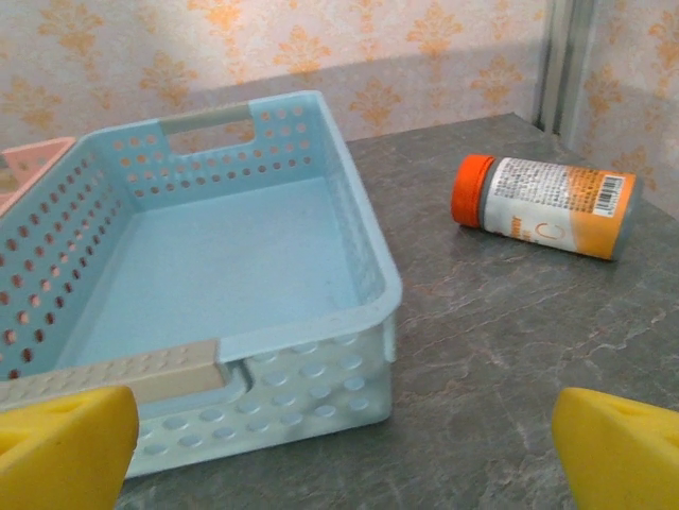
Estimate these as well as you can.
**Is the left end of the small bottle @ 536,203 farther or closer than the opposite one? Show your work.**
Ends: left 453,186; right 633,223
Axis, right to left (right, down, forward): x=-0.80, y=-0.28, z=0.53
Result: Farther.

